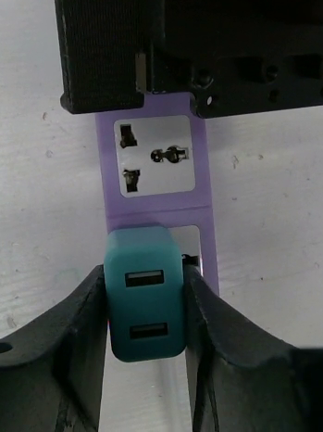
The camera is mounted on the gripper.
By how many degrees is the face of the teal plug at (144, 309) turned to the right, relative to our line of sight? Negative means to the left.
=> 3
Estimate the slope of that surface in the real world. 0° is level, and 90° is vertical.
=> 4 degrees
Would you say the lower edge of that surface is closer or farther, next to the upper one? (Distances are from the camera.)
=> farther
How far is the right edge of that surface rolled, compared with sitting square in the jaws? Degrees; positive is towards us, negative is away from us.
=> -5
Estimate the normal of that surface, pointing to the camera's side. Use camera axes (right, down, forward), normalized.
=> x=0.09, y=0.08, z=-0.99
